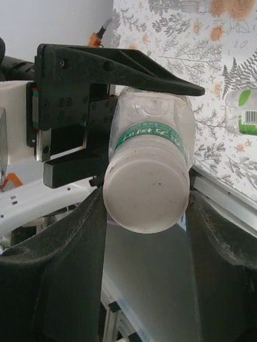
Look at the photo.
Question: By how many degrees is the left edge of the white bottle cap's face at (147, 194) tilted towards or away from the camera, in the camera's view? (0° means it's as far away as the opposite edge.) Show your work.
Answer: Normal (right, down, forward): (-0.07, 0.36, -0.93)
Result: Away by 1 deg

